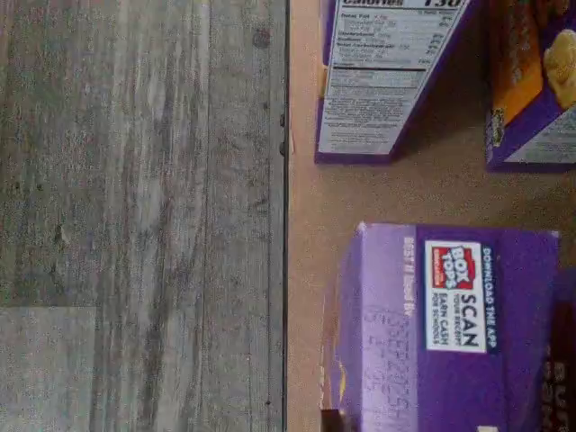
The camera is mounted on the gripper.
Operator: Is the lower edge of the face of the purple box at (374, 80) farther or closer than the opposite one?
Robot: farther
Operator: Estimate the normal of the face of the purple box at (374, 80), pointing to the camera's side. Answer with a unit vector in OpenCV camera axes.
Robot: (-0.04, 0.98, -0.19)
